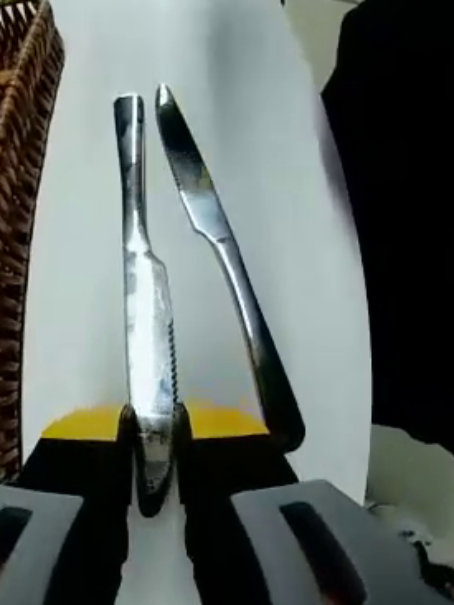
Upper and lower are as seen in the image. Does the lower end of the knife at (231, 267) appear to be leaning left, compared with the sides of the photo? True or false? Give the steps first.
Ends: lower (293, 450); upper (152, 88)
Result: False.
